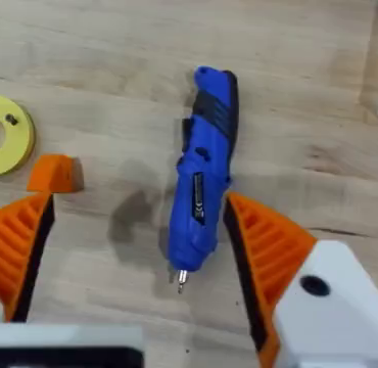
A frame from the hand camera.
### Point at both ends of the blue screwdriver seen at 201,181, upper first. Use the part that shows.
221,68 and 181,293

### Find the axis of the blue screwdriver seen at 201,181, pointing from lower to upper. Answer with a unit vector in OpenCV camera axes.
x=0.17, y=-0.98, z=0.12

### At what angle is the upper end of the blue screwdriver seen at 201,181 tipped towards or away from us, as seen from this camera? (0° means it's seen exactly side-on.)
8° away

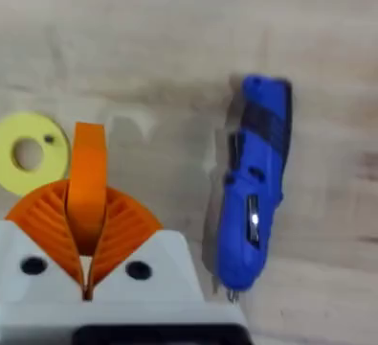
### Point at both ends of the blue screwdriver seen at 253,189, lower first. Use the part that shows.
234,302 and 271,75

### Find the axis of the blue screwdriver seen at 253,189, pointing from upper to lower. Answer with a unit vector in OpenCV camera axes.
x=-0.15, y=0.99, z=0.02

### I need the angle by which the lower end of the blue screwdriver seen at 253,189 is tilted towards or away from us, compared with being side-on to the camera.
3° away

